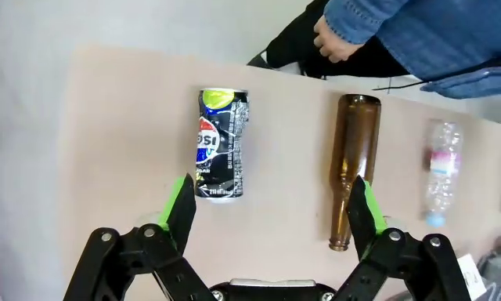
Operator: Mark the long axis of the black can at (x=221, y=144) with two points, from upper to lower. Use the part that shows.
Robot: (x=224, y=88) and (x=218, y=201)
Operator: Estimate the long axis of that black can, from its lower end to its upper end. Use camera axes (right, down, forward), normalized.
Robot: (0.07, -0.99, -0.11)
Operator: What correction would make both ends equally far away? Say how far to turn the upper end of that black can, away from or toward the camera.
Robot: Turn it away from the camera by 6°.
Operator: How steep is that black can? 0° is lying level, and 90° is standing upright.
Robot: 2°.
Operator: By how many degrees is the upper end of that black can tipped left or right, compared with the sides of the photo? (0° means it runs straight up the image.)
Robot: Right by 3°.
